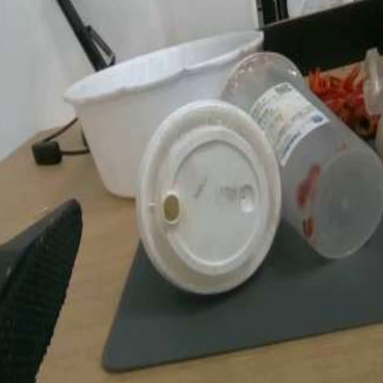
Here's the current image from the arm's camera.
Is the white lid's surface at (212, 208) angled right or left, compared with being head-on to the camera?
Right
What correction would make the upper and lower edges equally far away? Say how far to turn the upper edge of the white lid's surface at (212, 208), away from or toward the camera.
Turn it 6° away from the camera
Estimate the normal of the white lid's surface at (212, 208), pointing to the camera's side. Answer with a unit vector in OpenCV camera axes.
[0.14, 0.07, -0.99]
